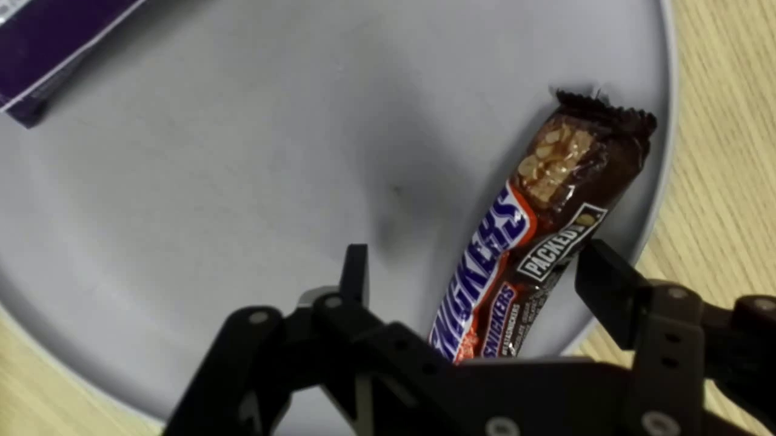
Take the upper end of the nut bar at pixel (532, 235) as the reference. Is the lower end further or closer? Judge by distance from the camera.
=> Further
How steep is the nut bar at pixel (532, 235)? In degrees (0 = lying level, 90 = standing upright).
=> 2°
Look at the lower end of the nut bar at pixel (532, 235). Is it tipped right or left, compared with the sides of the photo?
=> Left
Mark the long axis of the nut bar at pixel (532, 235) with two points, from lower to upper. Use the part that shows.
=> (455, 363) and (615, 97)
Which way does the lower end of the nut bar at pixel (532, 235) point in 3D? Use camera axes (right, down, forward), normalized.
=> [-0.40, 0.85, 0.34]
